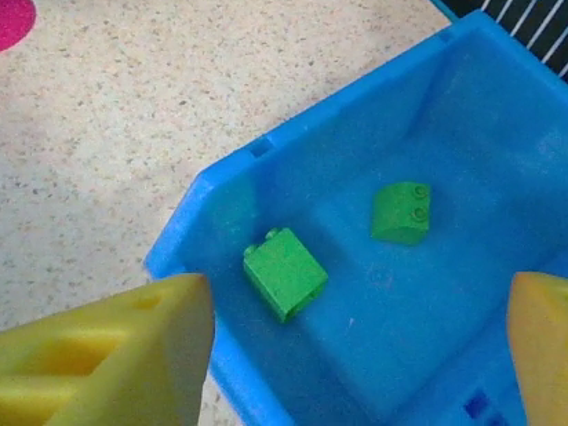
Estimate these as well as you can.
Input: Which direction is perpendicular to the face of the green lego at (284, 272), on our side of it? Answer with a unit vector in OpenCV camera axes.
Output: [0.10, -0.41, -0.91]
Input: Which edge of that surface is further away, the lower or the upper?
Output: upper
